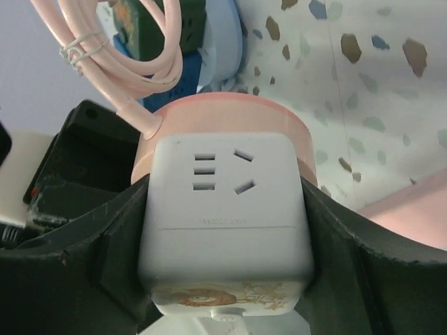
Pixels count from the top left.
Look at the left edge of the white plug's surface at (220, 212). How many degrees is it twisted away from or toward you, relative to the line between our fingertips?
0 deg

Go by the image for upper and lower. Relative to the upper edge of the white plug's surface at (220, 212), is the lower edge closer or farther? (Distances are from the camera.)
closer

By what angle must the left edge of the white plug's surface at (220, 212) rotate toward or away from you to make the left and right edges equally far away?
turn it toward me by 2 deg

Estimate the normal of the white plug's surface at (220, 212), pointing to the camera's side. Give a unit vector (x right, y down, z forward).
x=-0.02, y=-0.50, z=-0.86

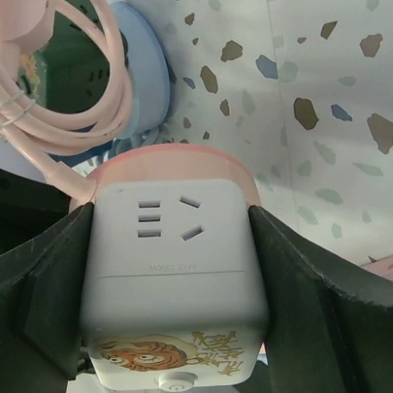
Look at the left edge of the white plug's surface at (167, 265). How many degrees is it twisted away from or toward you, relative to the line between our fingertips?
away from me by 2 deg

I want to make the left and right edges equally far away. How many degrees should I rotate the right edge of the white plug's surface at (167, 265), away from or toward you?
turn it away from me by 4 deg

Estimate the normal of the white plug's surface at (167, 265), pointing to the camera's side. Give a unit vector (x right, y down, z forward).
x=0.00, y=-0.61, z=-0.80

